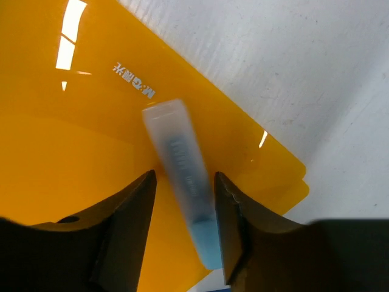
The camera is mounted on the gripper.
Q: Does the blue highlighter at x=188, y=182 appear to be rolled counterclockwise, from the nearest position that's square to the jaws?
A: Yes.
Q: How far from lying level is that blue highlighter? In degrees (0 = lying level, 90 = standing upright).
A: 4 deg.
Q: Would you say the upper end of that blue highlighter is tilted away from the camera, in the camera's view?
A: No.
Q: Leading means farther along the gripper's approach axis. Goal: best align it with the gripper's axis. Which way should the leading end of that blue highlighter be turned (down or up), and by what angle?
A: Turn it 57 deg down.
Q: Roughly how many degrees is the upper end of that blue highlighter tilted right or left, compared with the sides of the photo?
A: 18 deg left.
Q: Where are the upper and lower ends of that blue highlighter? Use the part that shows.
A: x=162, y=102 and x=217, y=269
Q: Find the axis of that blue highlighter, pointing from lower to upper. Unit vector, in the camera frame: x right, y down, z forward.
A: [-0.28, -0.92, -0.28]
